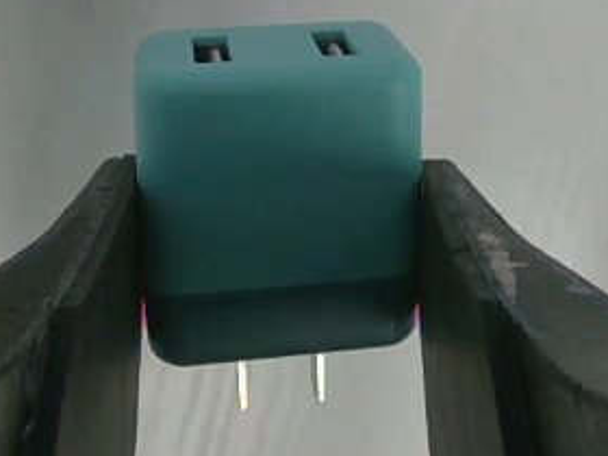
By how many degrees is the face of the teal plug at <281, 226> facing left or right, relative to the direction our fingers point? 11° right
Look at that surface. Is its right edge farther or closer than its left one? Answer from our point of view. farther
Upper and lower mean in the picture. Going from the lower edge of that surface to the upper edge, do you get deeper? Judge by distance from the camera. no
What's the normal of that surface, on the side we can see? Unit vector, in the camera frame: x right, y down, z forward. (0.17, 0.39, -0.90)
